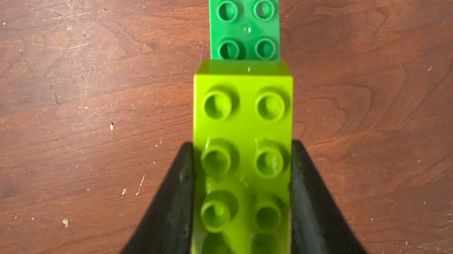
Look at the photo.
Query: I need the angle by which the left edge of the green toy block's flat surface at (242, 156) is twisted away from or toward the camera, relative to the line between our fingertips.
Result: toward the camera by 1°
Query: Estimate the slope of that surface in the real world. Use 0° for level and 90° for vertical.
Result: 9°
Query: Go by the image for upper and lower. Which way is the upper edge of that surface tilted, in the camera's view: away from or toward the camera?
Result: toward the camera
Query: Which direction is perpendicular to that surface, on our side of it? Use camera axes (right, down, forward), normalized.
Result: x=-0.05, y=0.35, z=-0.94
